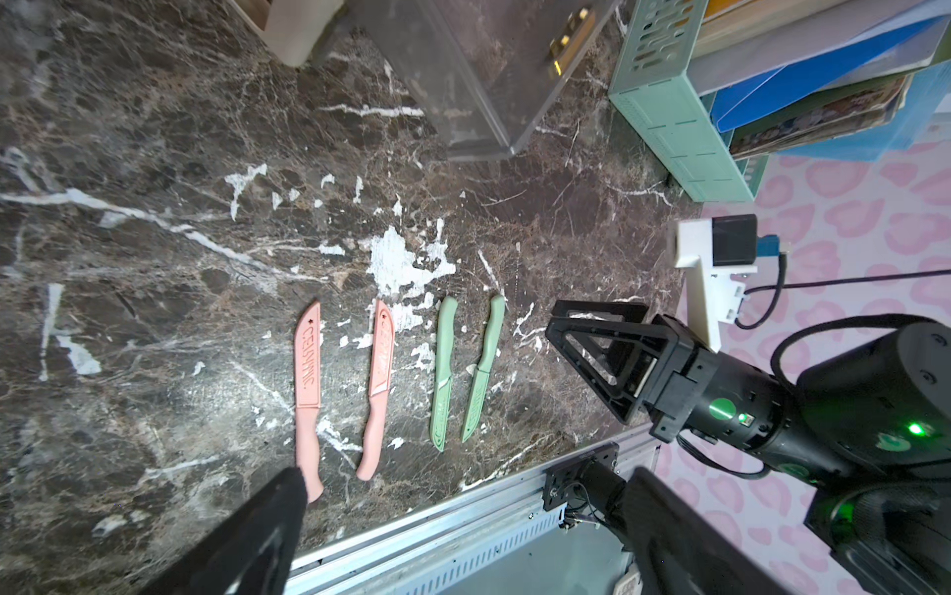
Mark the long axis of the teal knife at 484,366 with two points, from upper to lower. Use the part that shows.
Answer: 502,295 and 466,442
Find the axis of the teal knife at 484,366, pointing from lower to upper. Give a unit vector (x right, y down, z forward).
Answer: [0.24, -0.97, -0.10]
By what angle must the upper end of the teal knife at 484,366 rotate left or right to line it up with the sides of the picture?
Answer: turn it 14° left
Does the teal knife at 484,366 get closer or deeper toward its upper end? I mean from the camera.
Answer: closer
